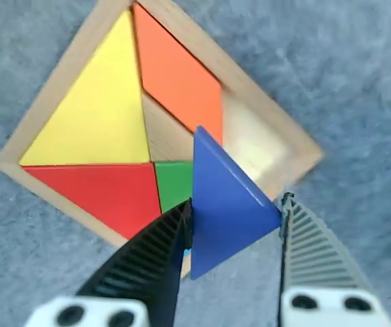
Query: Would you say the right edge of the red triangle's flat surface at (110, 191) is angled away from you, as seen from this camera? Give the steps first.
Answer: Normal (right, down, forward): x=-0.11, y=0.44, z=-0.89
Result: no
